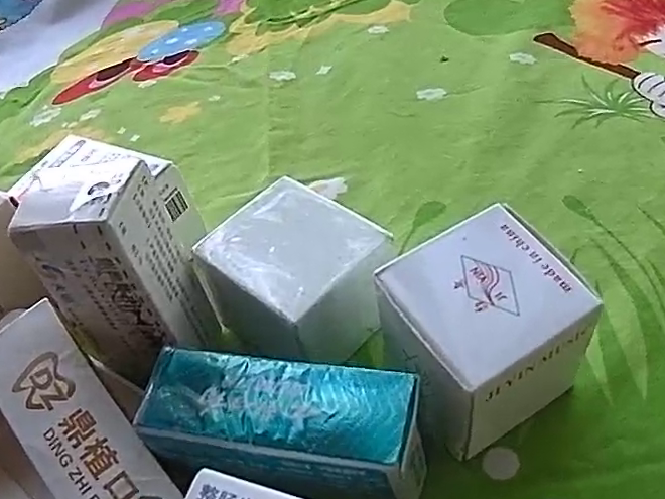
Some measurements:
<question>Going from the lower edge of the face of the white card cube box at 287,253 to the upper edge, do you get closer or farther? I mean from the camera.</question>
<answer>farther</answer>
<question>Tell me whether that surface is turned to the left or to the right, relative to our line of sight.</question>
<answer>to the left</answer>
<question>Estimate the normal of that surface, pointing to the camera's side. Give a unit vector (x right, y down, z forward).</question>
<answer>x=-0.10, y=-0.67, z=-0.73</answer>
